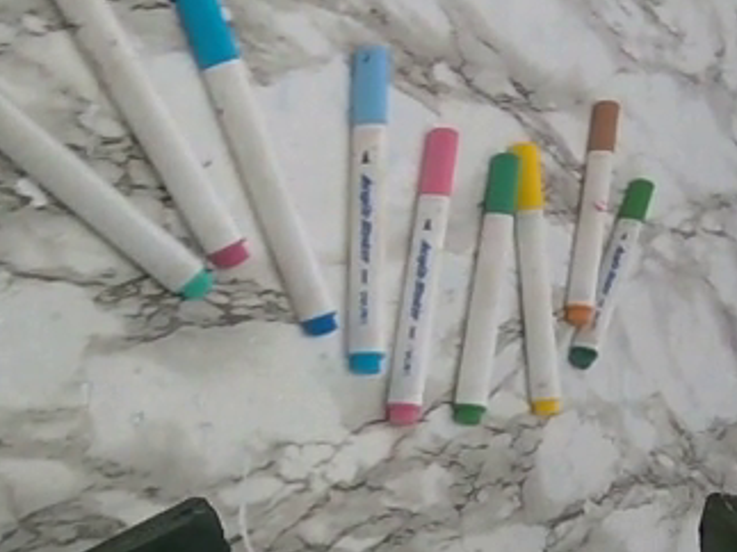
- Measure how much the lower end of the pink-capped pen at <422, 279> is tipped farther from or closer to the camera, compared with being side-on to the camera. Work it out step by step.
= Ends: lower <401, 425>; upper <443, 127>
Axis, upper to lower (right, down, forward): (-0.15, 0.92, -0.37)
Result: closer by 22 degrees
